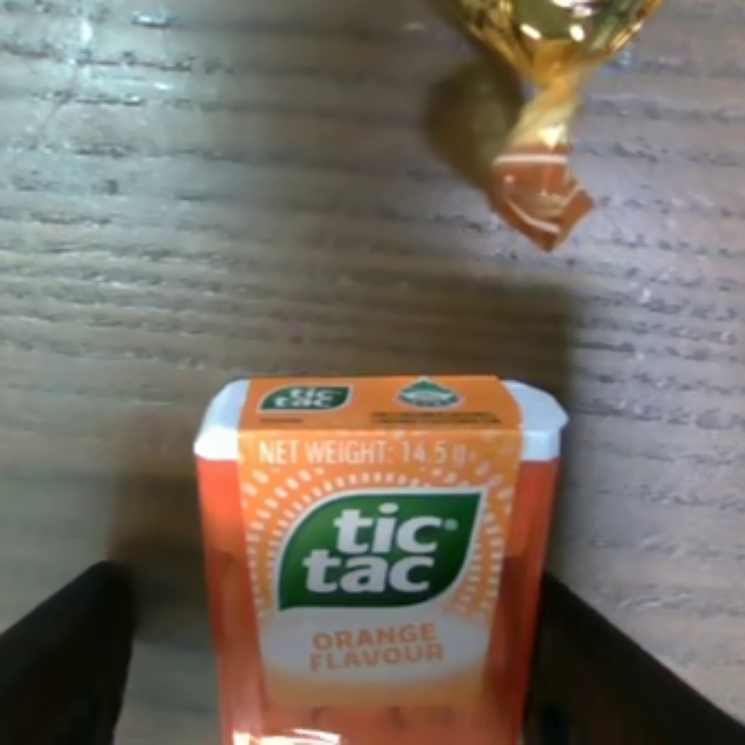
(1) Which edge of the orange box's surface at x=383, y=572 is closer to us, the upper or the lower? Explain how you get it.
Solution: Normal (right, down, forward): [0.09, 0.33, -0.94]
Result: the upper edge
